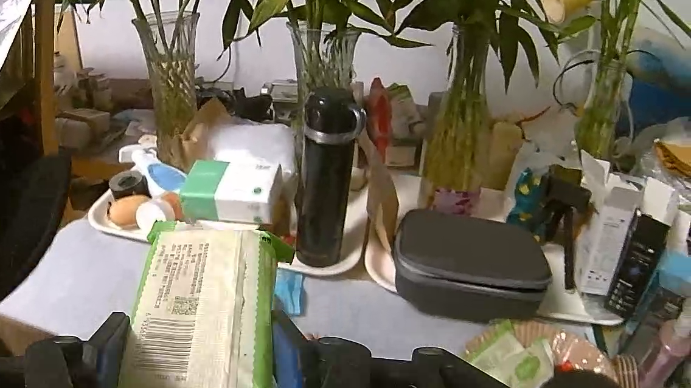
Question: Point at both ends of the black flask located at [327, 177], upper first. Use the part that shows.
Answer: [336, 88] and [313, 266]

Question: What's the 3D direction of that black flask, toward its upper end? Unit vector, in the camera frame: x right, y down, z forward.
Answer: (0.14, -0.84, -0.53)

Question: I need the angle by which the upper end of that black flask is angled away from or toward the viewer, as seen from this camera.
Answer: toward the viewer by 31°

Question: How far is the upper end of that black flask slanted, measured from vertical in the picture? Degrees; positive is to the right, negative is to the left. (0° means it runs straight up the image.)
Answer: 7

